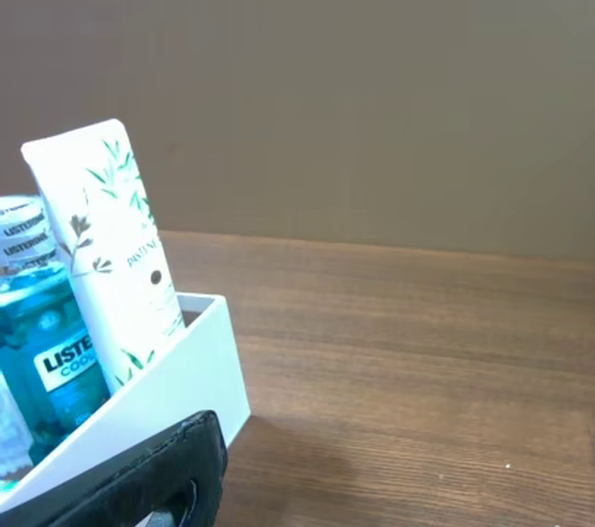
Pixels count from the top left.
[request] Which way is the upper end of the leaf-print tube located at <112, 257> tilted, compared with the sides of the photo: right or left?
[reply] left
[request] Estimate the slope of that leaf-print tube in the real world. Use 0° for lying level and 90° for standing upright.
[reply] 84 degrees
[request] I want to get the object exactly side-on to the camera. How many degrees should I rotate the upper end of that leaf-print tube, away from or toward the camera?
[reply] turn it 16 degrees away from the camera
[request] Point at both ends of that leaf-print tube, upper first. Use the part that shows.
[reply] <66, 123> and <153, 379>
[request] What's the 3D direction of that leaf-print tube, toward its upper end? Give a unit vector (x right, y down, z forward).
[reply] x=-0.16, y=-0.93, z=-0.34
